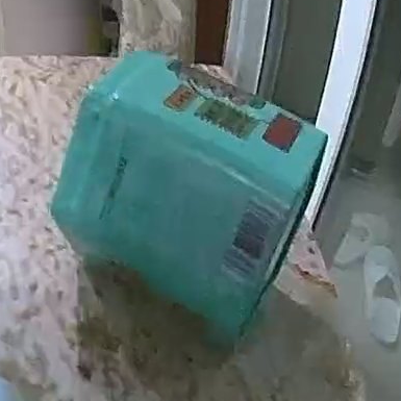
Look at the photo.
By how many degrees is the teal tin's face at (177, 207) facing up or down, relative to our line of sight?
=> 9° down
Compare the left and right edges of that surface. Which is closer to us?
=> Right
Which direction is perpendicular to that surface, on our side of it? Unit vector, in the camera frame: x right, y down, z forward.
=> (-0.27, 0.14, -0.95)
